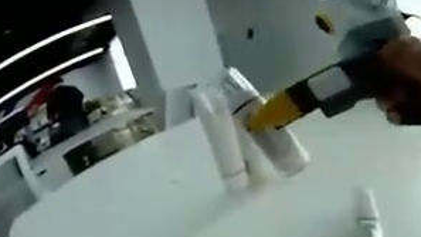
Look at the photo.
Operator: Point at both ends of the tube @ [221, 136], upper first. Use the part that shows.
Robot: [203, 85] and [239, 188]
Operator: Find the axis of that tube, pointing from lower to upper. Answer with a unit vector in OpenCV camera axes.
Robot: x=-0.33, y=-0.93, z=-0.15
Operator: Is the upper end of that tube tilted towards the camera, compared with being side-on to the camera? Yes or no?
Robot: yes
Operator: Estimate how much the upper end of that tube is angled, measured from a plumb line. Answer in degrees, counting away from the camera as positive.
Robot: 2
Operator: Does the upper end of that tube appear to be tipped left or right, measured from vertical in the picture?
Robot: left
